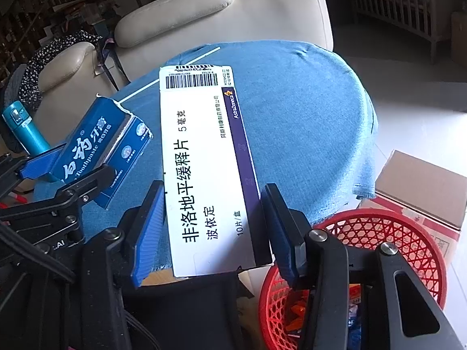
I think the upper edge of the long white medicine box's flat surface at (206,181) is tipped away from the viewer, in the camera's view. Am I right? Yes.
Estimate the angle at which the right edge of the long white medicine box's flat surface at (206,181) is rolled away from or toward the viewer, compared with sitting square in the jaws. 2° away.
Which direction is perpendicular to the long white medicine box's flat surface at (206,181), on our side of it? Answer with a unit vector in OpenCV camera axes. x=0.11, y=-0.34, z=-0.93
